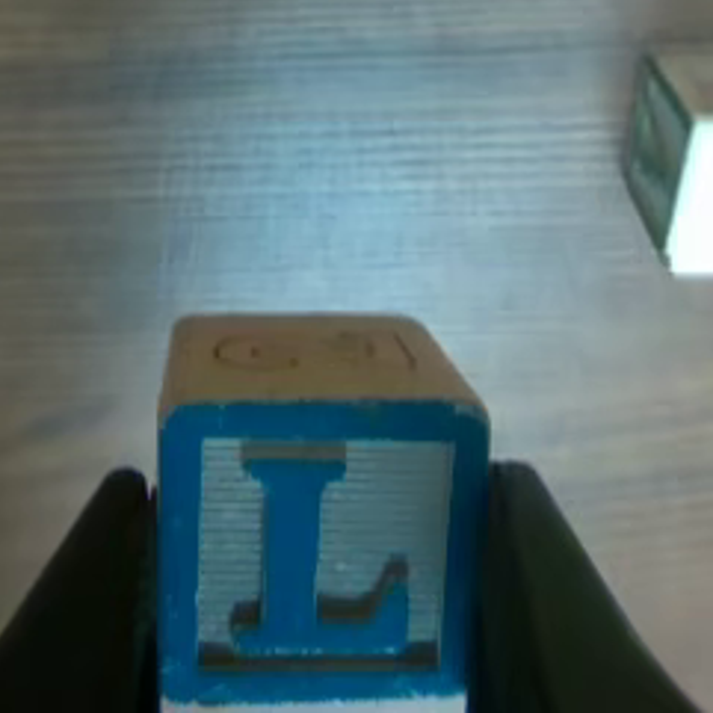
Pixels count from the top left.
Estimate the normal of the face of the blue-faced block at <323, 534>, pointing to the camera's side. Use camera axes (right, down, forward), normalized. (0.14, 0.35, -0.93)
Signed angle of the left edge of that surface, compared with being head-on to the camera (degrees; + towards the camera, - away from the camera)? 7
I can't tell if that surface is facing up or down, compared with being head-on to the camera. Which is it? down
